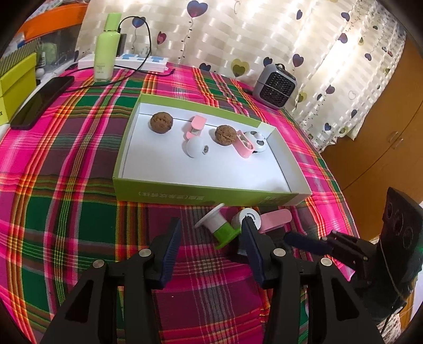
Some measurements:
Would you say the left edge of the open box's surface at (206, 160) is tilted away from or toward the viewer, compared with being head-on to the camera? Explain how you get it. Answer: Normal (right, down, forward): (0.37, -0.58, -0.73)
Result: toward the viewer
